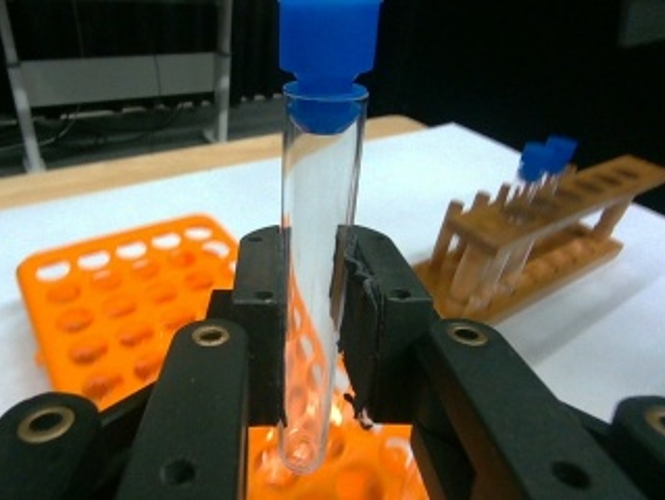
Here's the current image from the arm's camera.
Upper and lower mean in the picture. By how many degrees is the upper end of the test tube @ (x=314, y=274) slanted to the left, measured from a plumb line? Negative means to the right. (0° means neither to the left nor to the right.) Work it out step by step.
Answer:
Ends: upper (x=323, y=82); lower (x=303, y=474)
Axis, lower to upper (right, down, forward): [0.06, -0.88, -0.48]
Up: [0.18, -0.80, -0.57]
Result: 7
